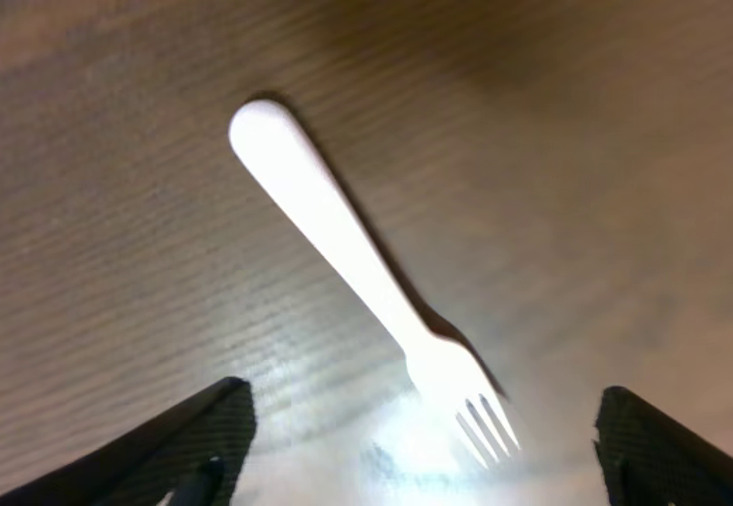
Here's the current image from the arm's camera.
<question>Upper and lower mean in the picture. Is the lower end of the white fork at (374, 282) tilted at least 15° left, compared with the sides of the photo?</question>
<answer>no</answer>
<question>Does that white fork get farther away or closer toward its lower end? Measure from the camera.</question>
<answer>farther away</answer>
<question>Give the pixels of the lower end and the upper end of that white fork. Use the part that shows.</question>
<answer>(508, 455) and (240, 108)</answer>
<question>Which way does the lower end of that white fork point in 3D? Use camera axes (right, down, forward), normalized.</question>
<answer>[0.59, 0.78, 0.18]</answer>
